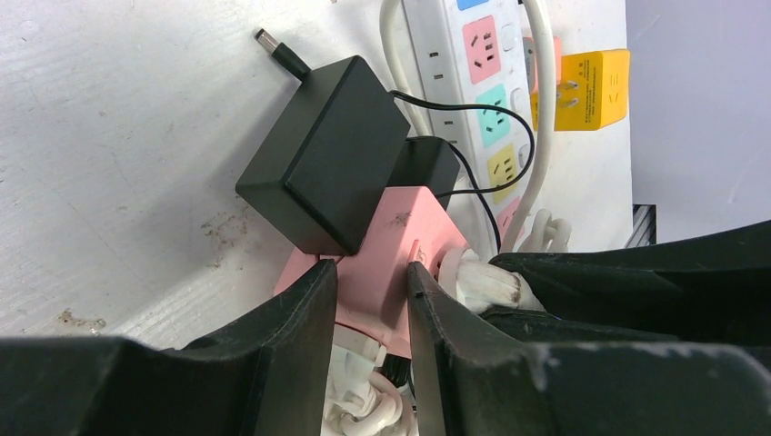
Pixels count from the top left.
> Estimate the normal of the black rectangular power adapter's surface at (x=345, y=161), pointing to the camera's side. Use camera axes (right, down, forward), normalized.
x=0.73, y=-0.05, z=-0.68
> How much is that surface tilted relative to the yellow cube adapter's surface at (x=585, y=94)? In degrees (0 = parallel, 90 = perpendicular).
86°
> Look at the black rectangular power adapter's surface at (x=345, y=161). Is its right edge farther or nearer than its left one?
farther
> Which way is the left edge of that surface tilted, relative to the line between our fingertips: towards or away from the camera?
towards
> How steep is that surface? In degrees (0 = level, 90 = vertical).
12°
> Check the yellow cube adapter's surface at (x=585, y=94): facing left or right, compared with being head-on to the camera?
left
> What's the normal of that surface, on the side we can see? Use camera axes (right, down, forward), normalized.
x=-0.57, y=0.37, z=-0.74
